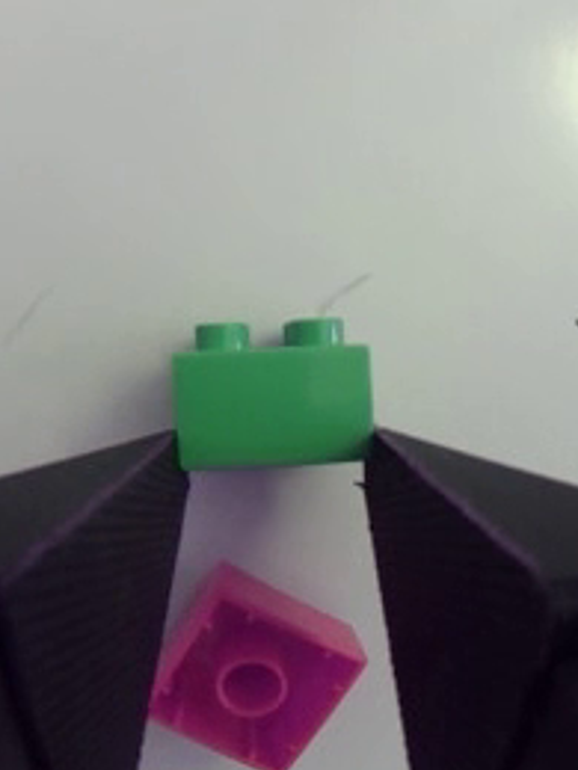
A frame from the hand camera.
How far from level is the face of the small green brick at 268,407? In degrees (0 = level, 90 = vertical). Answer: 4 degrees.
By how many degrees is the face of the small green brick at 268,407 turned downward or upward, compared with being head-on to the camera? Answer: 7 degrees downward.
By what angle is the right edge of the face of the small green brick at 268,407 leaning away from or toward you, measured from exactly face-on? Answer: 2 degrees away from me.
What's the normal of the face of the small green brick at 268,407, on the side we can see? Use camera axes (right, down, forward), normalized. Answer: (0.06, 0.09, -0.99)
